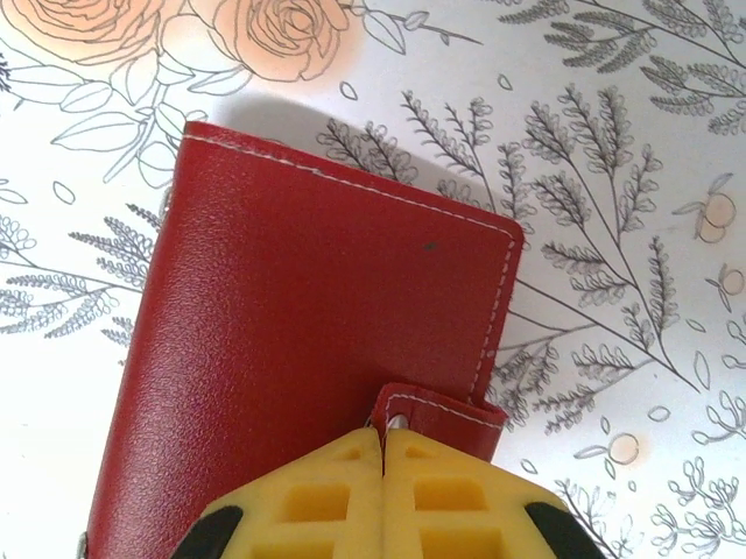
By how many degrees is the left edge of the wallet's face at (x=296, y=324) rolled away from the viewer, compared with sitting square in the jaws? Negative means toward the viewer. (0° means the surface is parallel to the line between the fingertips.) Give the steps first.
Normal (right, down, forward): (0.14, 0.08, -0.99)
Line between the fingertips: (1.00, -0.02, -0.01)
Result: -8
